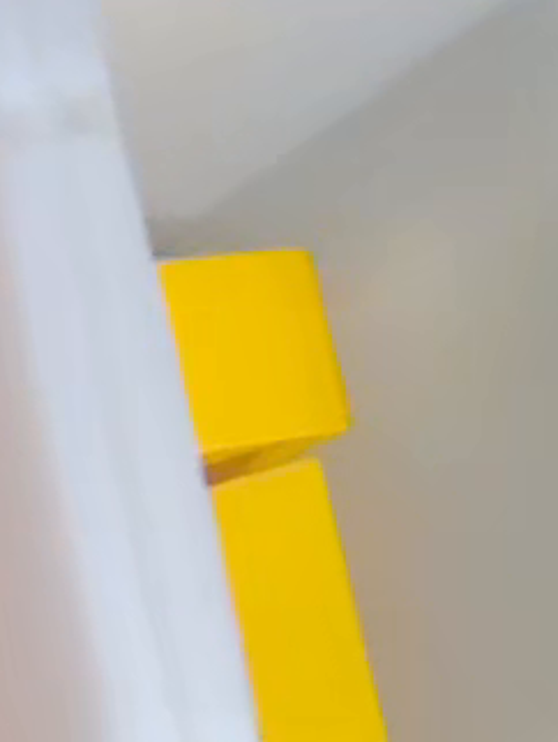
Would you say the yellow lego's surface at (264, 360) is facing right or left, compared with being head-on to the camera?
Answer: right
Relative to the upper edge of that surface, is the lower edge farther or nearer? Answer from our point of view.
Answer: nearer
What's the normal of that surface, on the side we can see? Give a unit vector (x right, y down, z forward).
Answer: (0.74, -0.37, -0.57)
